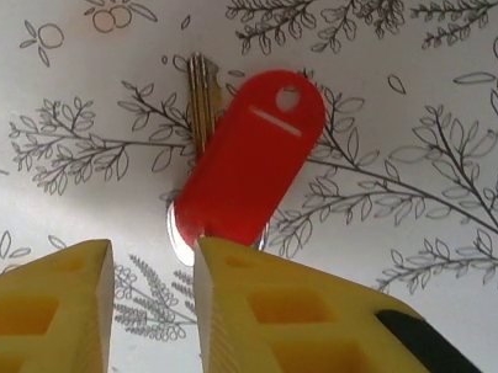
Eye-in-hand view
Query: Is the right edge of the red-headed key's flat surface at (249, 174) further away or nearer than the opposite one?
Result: Further away
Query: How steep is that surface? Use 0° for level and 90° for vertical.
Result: 3 deg
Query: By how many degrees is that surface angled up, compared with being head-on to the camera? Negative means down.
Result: -20
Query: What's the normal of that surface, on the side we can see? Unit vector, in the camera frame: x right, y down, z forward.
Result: (0.17, 0.37, -0.91)
